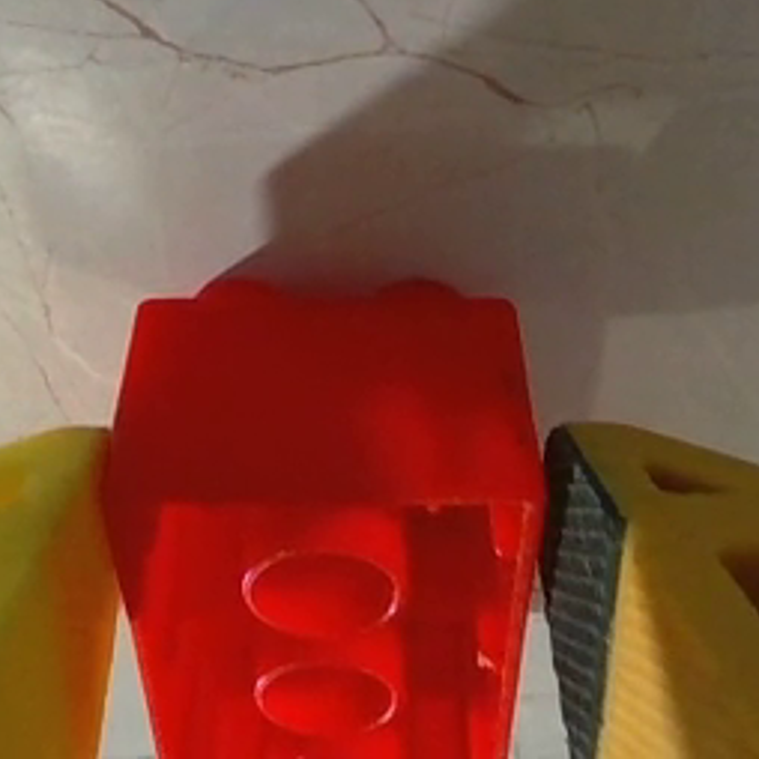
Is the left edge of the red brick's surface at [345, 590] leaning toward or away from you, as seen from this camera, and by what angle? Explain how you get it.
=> Normal (right, down, forward): x=0.05, y=0.75, z=-0.67
Result: 3° toward
